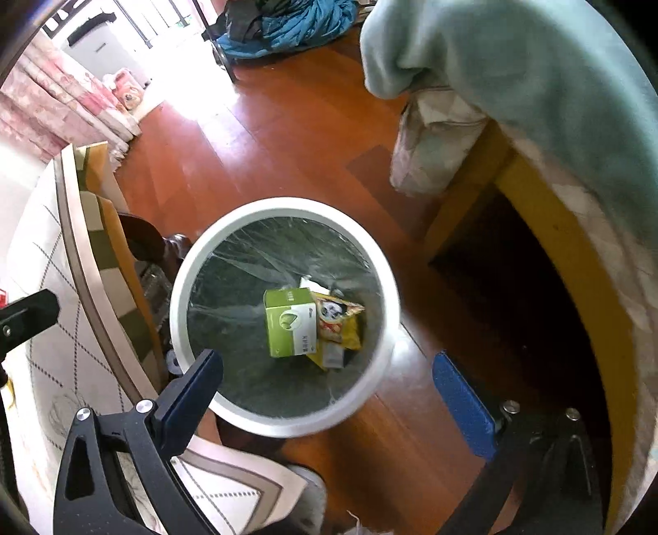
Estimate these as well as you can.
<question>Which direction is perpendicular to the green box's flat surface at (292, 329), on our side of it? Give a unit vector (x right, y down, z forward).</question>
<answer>(0.16, 0.08, -0.98)</answer>
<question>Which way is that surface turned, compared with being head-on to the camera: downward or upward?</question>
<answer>Down</answer>
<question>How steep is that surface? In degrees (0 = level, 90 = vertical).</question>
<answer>26 deg</answer>
